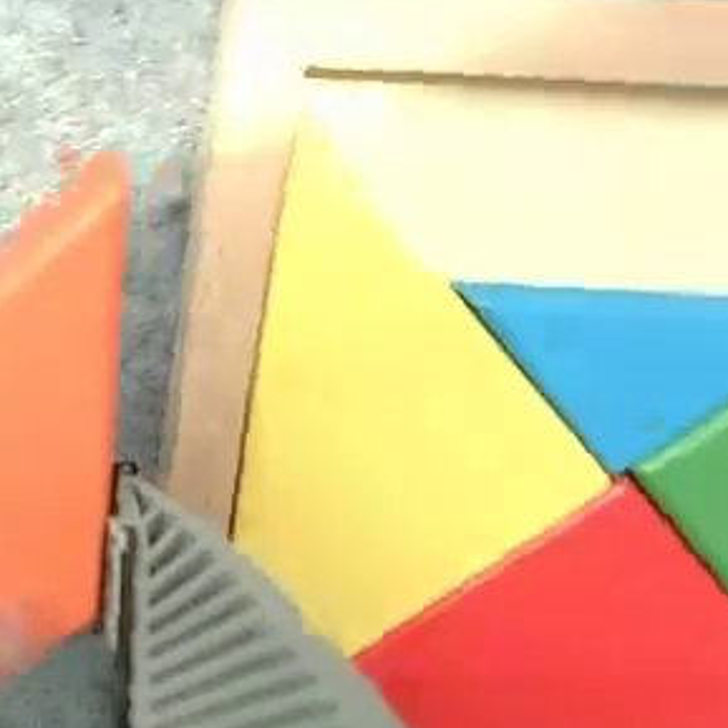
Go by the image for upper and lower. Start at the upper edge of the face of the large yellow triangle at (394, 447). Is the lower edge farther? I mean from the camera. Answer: yes
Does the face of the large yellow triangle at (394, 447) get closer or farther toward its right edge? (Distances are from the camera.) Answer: farther
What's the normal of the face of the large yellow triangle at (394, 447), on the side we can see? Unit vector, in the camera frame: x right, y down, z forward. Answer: (0.29, 0.36, -0.89)
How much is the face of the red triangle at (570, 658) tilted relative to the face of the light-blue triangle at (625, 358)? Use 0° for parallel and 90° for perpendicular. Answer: 2°
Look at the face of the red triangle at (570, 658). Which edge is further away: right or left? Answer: the right edge
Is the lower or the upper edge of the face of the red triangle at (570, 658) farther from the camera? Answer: the lower edge
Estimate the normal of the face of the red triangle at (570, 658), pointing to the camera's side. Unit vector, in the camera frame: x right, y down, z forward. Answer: (0.29, 0.38, -0.88)
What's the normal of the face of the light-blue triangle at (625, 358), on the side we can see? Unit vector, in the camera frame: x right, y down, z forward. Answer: (0.29, 0.35, -0.89)
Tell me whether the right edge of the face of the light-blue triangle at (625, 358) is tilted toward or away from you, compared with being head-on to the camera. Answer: away from me
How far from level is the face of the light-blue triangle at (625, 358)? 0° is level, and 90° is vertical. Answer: 1°
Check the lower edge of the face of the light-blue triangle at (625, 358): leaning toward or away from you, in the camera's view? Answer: away from me
